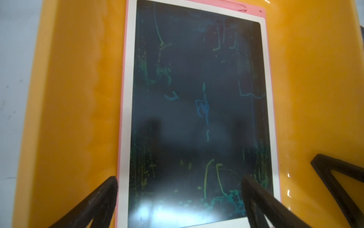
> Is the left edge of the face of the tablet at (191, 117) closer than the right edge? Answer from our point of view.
yep
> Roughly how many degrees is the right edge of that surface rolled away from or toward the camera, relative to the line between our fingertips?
12° away
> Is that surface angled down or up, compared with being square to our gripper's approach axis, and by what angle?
32° up
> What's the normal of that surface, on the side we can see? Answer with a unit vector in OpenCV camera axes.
[0.21, -0.07, -0.97]
